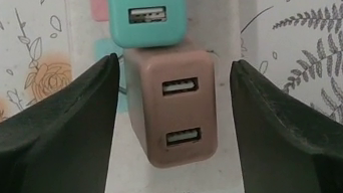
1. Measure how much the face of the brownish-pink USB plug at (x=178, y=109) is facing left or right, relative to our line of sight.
10 degrees right
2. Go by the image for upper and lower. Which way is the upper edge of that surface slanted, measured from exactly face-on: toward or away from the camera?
toward the camera
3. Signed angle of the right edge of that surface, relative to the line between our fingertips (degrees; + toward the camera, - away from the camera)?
-9
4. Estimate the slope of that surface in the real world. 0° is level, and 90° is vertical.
5 degrees
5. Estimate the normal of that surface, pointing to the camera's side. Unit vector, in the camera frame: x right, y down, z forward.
(0.14, 0.34, -0.93)
